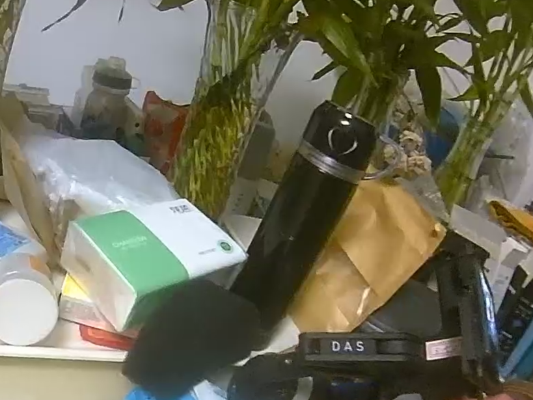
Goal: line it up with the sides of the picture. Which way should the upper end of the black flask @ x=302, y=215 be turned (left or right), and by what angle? Turn it 27° left.
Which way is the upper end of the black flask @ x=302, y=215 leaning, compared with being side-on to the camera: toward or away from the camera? Toward.
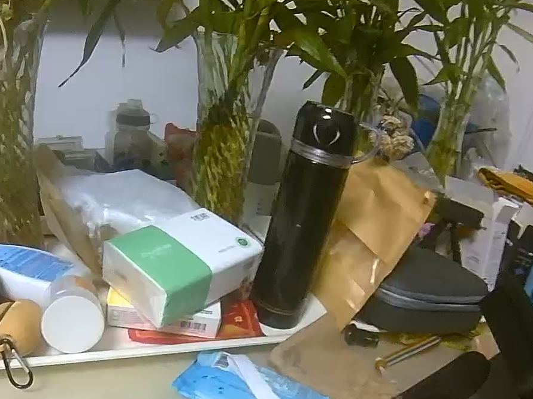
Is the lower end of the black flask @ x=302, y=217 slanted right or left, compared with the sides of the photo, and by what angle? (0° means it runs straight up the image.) 15° left.
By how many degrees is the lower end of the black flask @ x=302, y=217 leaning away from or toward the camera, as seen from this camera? 18° away.
